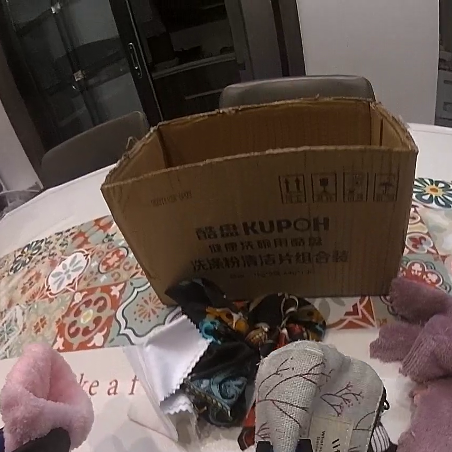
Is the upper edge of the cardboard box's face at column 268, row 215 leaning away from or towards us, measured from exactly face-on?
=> towards
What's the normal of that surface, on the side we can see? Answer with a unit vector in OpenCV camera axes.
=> (-0.15, 0.61, -0.78)
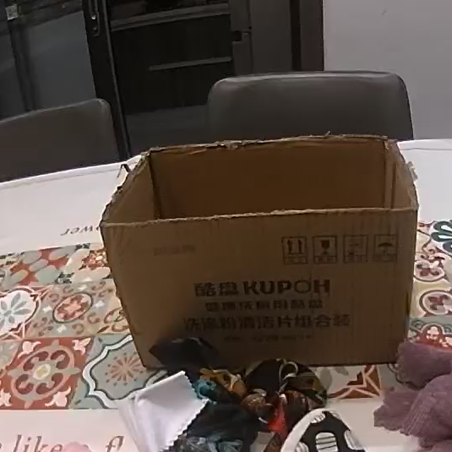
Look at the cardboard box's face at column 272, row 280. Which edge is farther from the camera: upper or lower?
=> lower
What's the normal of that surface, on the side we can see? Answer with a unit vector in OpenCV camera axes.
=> (-0.14, 0.52, -0.84)
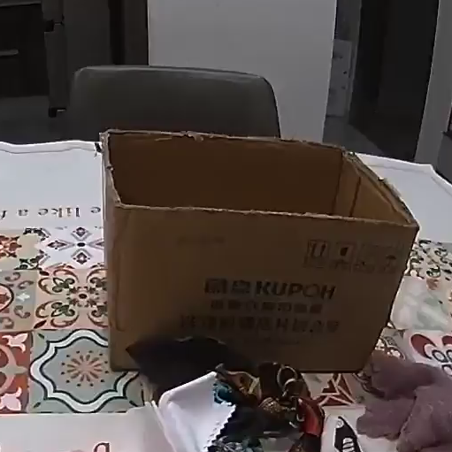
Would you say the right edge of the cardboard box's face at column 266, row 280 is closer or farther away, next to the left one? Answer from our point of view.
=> farther away
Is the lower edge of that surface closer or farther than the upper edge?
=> farther
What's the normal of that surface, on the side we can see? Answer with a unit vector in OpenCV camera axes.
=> (0.19, 0.51, -0.84)
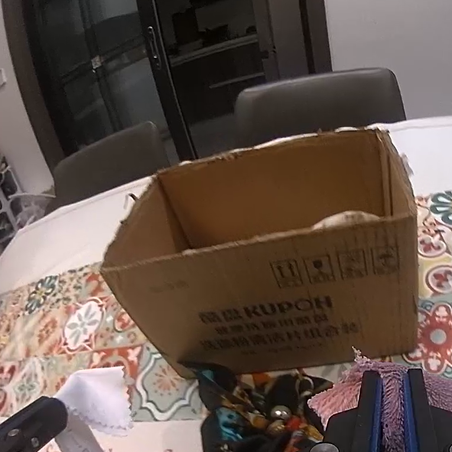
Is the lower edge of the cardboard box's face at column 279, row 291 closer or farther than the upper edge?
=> farther
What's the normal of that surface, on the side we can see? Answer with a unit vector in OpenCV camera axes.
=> (-0.19, 0.61, -0.77)
